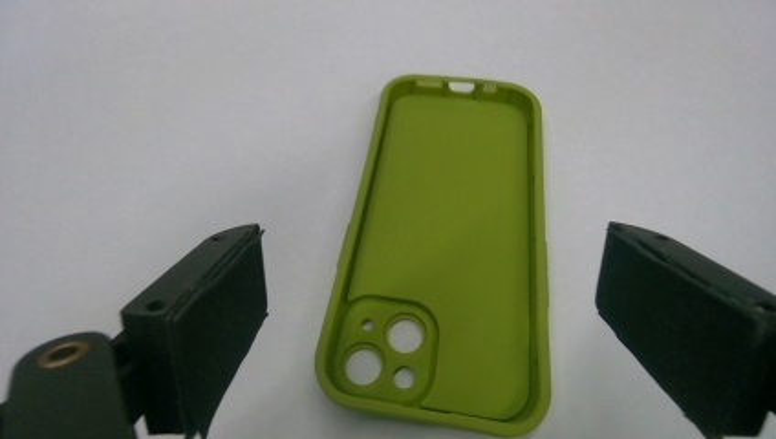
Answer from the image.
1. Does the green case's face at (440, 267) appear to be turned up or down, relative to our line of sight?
Up.
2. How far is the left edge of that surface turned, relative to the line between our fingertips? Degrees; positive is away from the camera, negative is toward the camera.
1
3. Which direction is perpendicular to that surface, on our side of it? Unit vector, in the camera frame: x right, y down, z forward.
[-0.02, -0.50, -0.86]
